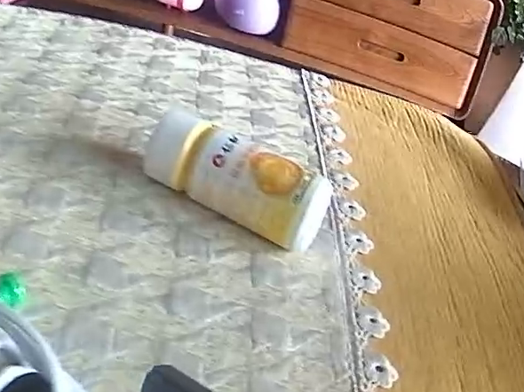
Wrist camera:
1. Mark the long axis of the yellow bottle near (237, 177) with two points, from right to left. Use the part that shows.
(322, 224) and (150, 133)
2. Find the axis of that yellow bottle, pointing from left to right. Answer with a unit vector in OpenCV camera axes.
x=0.87, y=0.45, z=-0.20
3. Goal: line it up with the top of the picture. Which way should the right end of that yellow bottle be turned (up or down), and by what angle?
turn it up by 28°
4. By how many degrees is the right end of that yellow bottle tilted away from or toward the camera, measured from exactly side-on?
toward the camera by 15°
